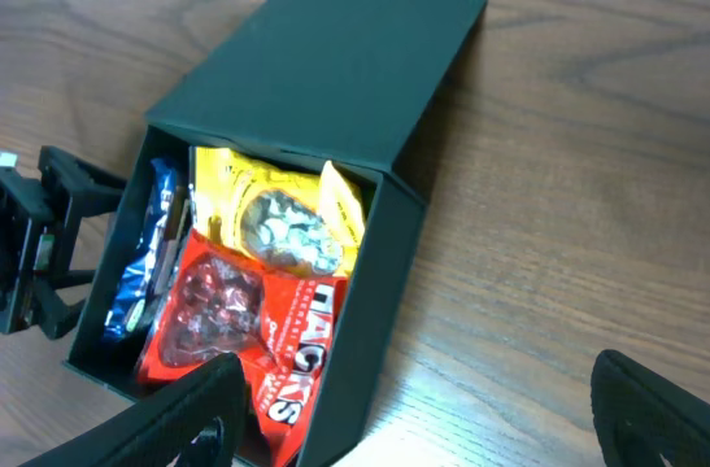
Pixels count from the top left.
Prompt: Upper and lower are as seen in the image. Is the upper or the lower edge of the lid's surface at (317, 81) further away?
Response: Upper

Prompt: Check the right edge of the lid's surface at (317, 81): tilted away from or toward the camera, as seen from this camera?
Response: Toward

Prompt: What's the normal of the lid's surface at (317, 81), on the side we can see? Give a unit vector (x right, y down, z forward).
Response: [-0.26, -0.57, -0.78]

